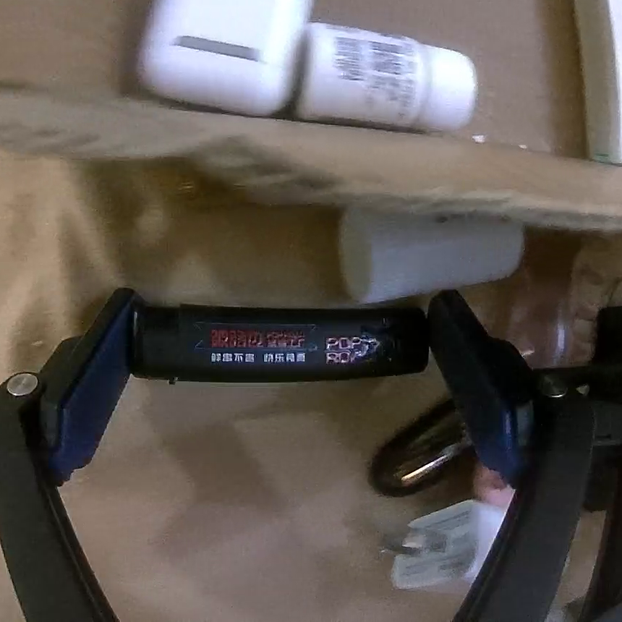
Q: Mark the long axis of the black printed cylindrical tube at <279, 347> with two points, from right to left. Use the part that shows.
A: <429, 337> and <129, 343>
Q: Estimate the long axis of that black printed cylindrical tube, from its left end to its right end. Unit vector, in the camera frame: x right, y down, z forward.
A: x=0.98, y=-0.02, z=0.20
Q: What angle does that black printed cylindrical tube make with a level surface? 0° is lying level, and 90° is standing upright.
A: 3 deg
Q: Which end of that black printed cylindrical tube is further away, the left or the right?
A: Right
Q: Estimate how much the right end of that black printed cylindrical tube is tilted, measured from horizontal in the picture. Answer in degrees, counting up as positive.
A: 1
